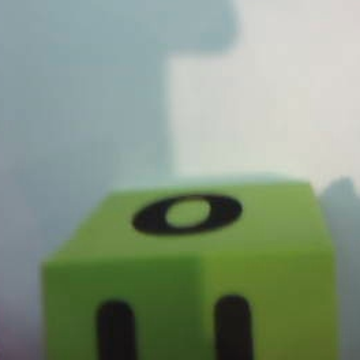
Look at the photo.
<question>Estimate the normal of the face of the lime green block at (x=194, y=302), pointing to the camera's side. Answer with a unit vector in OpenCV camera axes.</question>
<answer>x=-0.11, y=0.23, z=-0.97</answer>
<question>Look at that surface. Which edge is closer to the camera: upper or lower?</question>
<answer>the upper edge</answer>
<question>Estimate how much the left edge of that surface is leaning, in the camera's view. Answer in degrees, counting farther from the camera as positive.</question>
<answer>5</answer>
